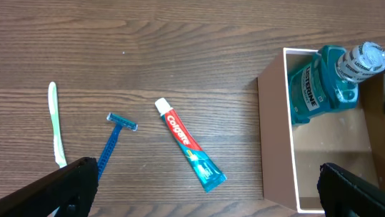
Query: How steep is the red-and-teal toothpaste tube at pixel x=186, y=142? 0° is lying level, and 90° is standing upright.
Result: 6°
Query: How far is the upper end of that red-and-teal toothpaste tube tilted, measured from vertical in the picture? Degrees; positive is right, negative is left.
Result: -34
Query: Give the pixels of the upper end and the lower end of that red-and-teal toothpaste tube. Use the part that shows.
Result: x=157, y=100 and x=216, y=187
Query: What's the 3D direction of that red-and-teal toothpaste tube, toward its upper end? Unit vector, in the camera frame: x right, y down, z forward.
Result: (-0.57, -0.82, 0.05)
